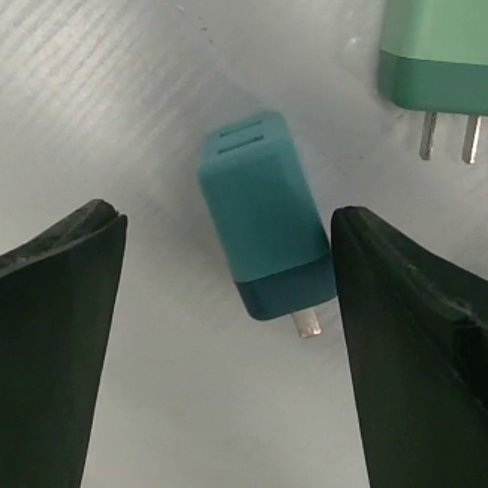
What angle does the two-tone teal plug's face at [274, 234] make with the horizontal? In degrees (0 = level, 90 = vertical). 3°
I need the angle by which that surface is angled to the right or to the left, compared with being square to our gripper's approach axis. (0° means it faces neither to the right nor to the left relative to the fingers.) to the right by 1°
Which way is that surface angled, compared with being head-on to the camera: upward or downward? downward
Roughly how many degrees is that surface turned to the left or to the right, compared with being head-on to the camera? to the right by 5°
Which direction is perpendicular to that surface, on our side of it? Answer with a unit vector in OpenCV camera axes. (0.03, 0.40, -0.91)
